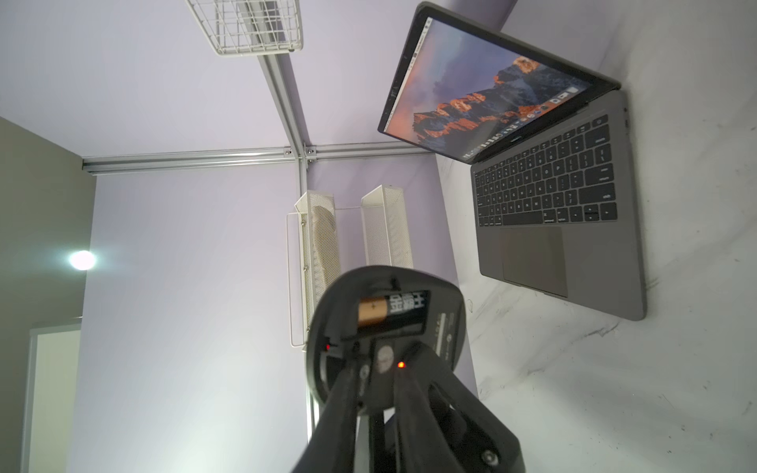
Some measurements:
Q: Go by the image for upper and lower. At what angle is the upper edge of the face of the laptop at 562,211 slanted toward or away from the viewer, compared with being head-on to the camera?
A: 7 degrees toward the viewer.
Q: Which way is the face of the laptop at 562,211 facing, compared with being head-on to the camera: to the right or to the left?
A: To the left.
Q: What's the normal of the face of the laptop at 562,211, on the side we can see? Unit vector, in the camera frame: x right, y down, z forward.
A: [-0.99, 0.11, -0.12]
